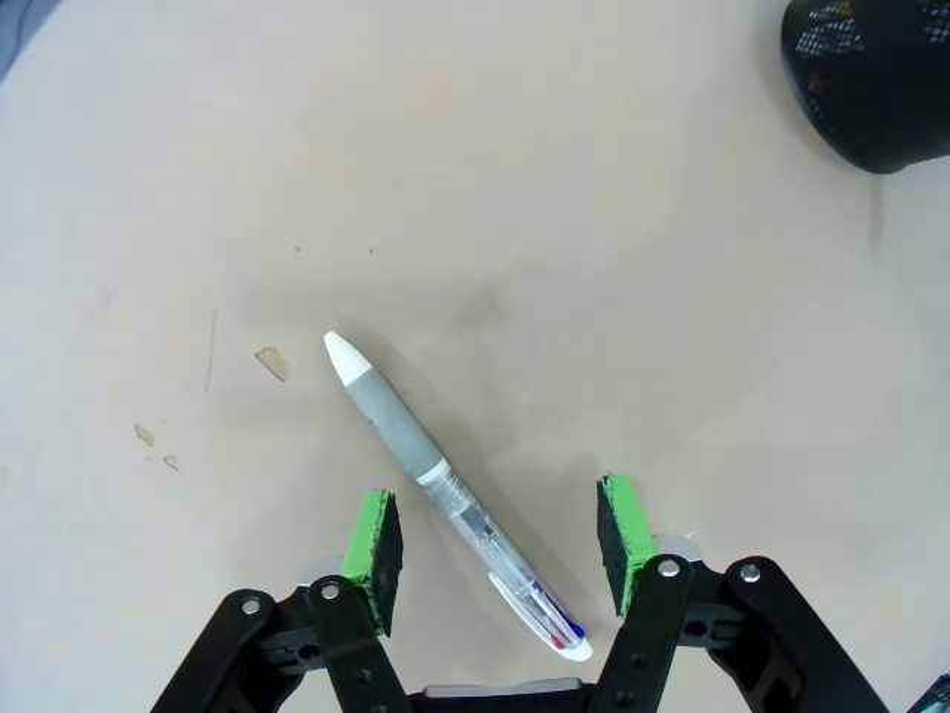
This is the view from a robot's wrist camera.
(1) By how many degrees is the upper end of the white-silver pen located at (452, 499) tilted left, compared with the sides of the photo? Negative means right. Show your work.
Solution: Ends: upper (329, 331); lower (584, 661)
Result: 38
